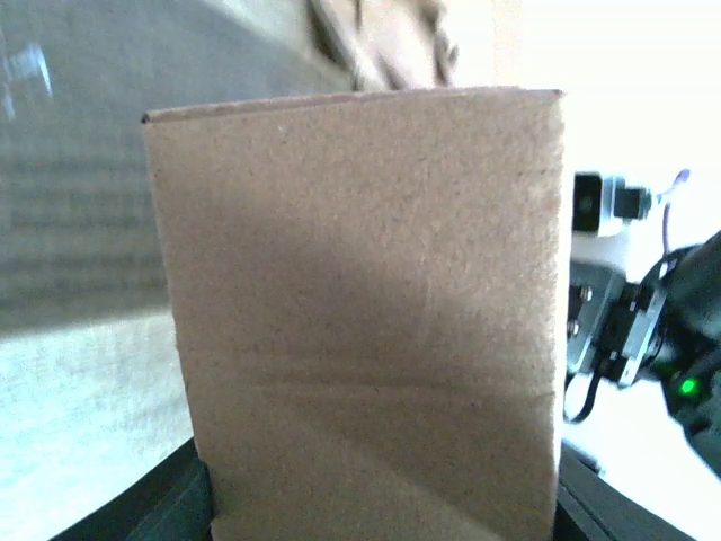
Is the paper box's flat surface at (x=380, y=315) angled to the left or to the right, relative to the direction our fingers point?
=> Left
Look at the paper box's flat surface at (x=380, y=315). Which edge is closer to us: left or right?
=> Right
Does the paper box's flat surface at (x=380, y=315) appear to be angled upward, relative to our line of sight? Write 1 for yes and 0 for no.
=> 0
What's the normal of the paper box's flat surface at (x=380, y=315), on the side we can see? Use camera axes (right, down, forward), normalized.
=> x=-0.17, y=0.22, z=-0.96
